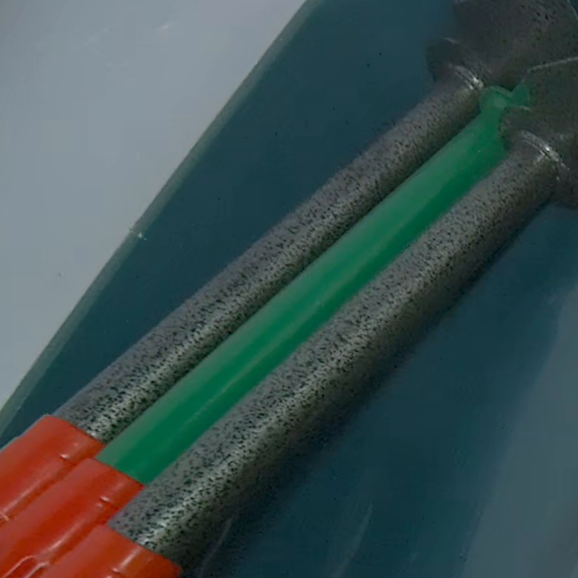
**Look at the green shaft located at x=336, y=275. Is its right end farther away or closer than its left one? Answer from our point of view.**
farther away

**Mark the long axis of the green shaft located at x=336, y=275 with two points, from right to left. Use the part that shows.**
x=523, y=107 and x=119, y=471

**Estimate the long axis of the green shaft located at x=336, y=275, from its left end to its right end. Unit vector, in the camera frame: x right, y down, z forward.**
x=0.66, y=-0.68, z=0.32

